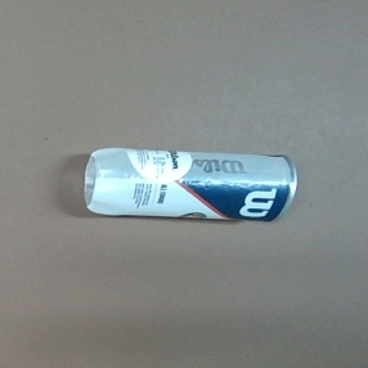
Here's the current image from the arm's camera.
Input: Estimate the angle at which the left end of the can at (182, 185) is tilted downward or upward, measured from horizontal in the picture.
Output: 3 degrees up
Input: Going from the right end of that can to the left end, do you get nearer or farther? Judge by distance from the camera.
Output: Nearer
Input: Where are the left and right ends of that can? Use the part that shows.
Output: (84, 180) and (295, 191)
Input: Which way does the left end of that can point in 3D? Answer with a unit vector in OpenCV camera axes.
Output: (-0.94, -0.09, -0.34)
